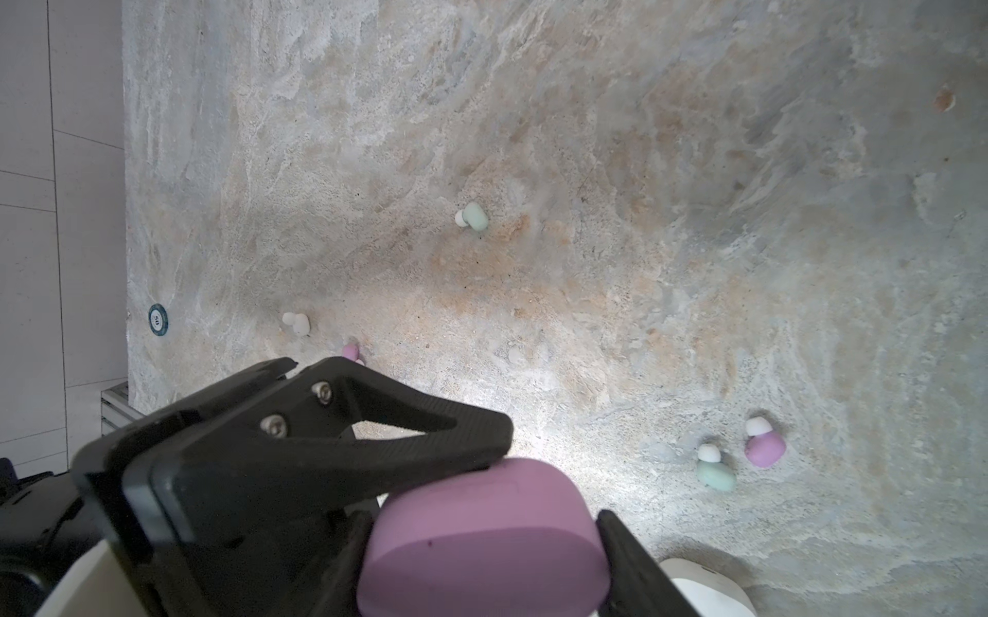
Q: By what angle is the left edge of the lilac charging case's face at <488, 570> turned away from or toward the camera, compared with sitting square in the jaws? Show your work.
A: Normal (right, down, forward): [0.06, 0.23, -0.97]
Line between the fingertips: [1.00, 0.00, 0.06]
Result: 0°
